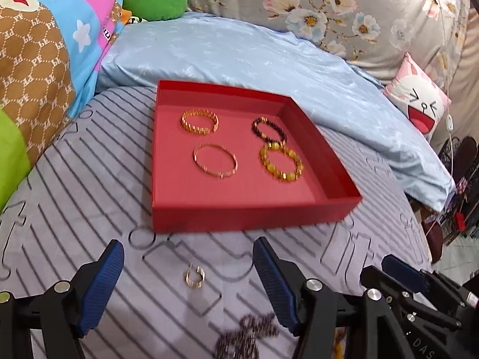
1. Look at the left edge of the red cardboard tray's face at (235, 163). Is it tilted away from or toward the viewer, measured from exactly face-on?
Toward the viewer.
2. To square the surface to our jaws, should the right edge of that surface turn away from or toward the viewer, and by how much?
Turn it toward the viewer by 6°.
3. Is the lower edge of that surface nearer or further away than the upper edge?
Nearer.
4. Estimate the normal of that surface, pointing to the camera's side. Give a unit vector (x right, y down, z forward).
x=0.28, y=-0.65, z=-0.71
